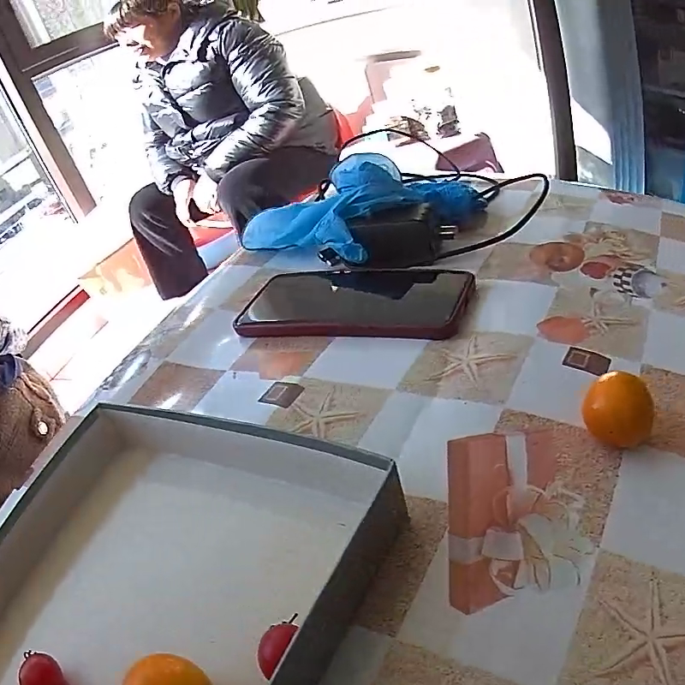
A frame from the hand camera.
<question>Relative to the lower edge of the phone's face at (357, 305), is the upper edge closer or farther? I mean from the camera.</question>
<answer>farther</answer>
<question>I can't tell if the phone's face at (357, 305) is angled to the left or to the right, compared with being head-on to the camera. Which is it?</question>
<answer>to the left</answer>
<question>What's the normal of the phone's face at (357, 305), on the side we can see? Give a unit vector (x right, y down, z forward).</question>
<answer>x=-0.25, y=-0.79, z=-0.56</answer>
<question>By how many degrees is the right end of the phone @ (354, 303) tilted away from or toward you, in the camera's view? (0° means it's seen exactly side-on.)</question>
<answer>27 degrees toward me</answer>
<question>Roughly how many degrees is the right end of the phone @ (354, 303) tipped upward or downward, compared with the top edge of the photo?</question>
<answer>0 degrees</answer>
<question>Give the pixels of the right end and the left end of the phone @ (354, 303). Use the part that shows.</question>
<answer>(475, 308) and (232, 308)</answer>
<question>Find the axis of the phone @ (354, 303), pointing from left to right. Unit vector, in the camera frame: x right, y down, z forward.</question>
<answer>x=0.90, y=0.03, z=-0.44</answer>
